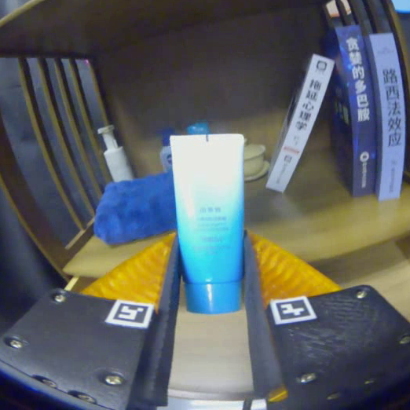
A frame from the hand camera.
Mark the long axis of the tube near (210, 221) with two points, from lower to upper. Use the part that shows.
(213, 314) and (206, 128)
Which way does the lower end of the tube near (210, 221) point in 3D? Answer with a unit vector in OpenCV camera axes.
(0.03, 1.00, 0.08)
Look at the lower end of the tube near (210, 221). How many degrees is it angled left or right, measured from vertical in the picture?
2° right
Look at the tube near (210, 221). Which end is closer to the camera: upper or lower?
the upper end
